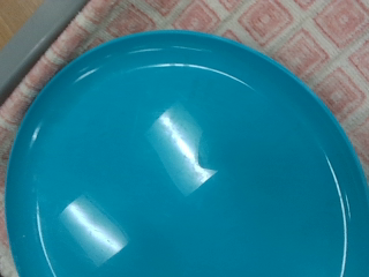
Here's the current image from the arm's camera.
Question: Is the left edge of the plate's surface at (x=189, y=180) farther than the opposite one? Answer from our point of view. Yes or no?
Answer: yes

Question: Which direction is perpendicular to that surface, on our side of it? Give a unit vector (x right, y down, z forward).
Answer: [-0.33, 0.05, -0.94]

